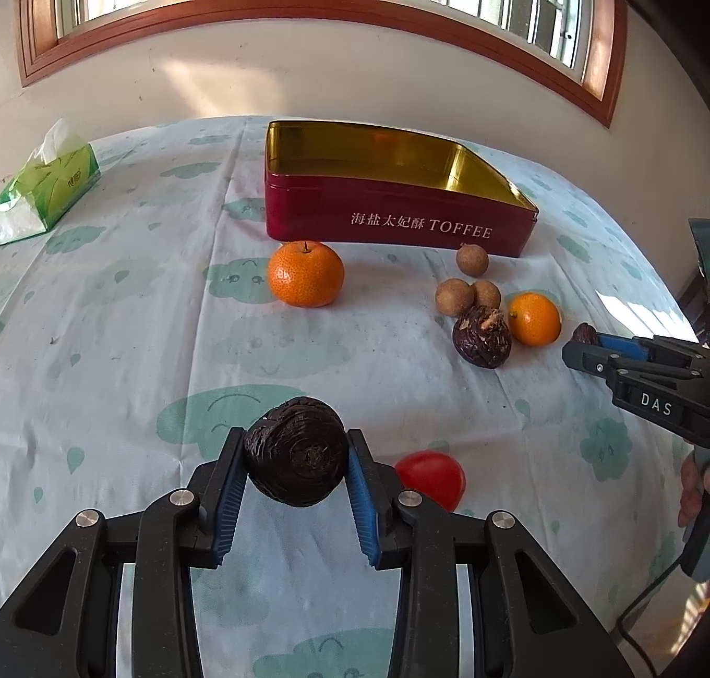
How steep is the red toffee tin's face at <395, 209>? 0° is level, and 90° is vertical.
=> 88 deg
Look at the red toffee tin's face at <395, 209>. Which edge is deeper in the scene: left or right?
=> Right
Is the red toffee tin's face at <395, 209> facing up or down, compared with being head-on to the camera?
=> Down
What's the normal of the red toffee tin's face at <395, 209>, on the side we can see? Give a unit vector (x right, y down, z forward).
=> [0.18, 0.76, -0.62]
